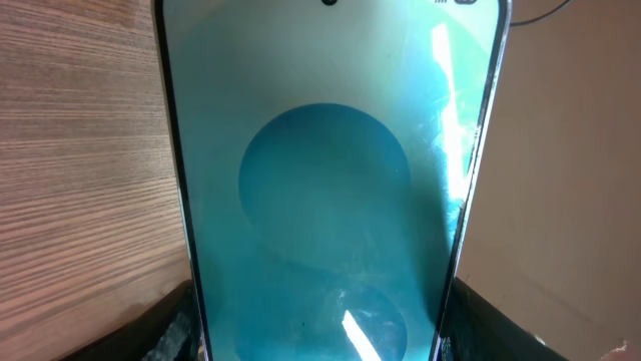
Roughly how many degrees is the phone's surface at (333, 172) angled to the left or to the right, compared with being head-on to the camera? Right by 6°
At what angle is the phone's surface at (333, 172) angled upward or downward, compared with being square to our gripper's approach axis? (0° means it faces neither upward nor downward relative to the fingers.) Up by 7°
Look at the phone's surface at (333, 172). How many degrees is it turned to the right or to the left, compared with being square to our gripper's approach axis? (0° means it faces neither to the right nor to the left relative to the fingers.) Right by 4°
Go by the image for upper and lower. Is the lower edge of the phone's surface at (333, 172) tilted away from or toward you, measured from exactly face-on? Away
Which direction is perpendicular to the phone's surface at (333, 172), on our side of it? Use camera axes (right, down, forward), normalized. [0.06, 0.33, -0.94]
